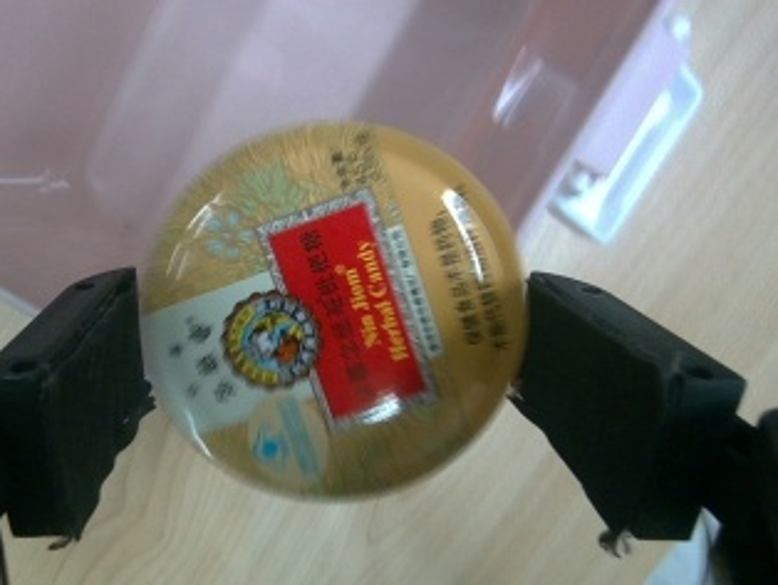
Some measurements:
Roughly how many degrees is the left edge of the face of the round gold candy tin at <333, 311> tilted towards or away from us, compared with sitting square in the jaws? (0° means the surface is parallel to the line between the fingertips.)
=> Away from us by 2°
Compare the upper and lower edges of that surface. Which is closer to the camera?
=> The upper edge
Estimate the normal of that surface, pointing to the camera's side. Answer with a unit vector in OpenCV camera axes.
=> x=0.16, y=0.12, z=-0.98
